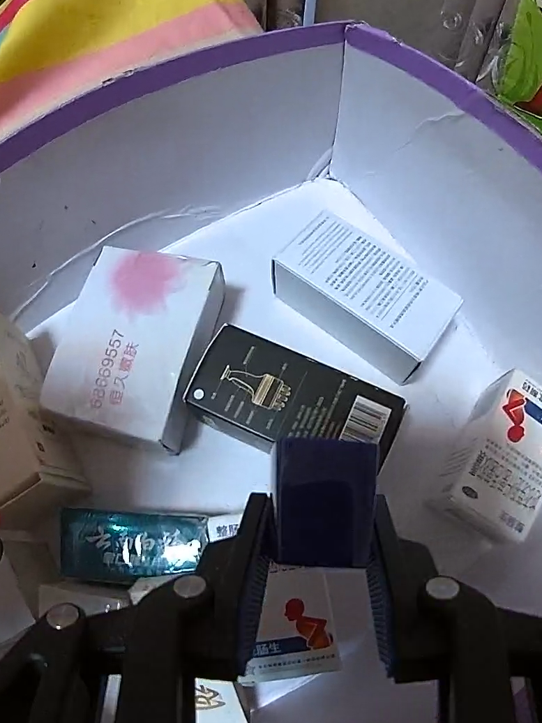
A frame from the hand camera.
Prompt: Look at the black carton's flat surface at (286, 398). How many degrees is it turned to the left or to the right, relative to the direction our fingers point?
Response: right by 3 degrees

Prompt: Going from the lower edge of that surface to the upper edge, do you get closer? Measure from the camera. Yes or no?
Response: no

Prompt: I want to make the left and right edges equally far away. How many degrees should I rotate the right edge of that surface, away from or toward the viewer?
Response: turn it away from the viewer by 1 degree

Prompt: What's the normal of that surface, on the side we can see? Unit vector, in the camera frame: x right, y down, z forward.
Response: [-0.05, -0.35, -0.94]

